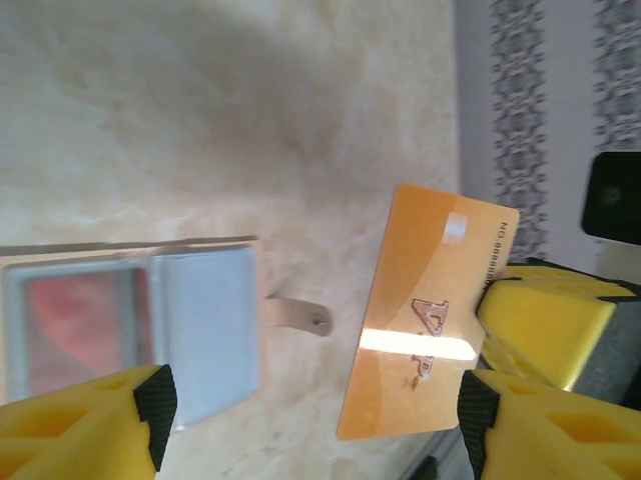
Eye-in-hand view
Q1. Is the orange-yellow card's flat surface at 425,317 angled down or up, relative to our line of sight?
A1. down

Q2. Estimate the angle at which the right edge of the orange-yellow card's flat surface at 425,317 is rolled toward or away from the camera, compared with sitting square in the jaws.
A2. 22° away

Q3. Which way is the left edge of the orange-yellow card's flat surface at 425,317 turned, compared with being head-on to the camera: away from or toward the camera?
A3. toward

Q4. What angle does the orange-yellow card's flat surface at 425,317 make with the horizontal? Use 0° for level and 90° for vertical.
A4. 31°

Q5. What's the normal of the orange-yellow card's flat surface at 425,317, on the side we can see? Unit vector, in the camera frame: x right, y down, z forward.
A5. x=0.39, y=0.20, z=-0.90

